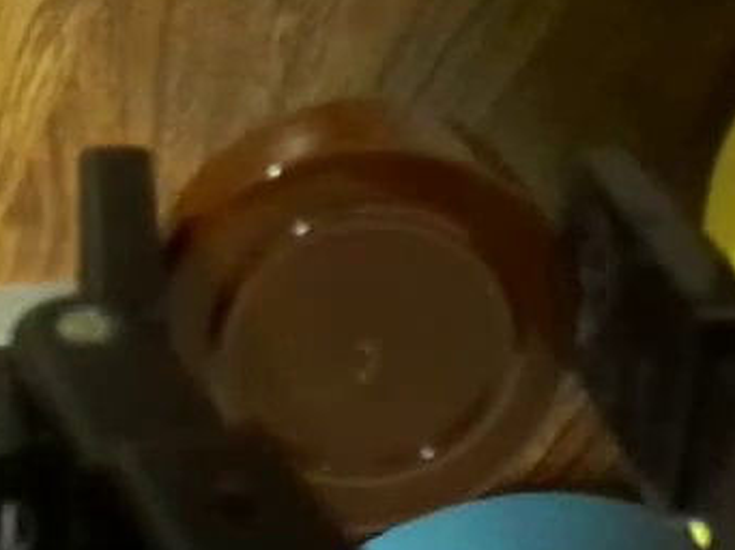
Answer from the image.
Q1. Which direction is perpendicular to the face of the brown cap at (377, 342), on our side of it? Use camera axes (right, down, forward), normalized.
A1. [0.17, 0.45, -0.88]

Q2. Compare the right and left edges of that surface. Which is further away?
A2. Right

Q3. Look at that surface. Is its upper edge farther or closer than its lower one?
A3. Closer

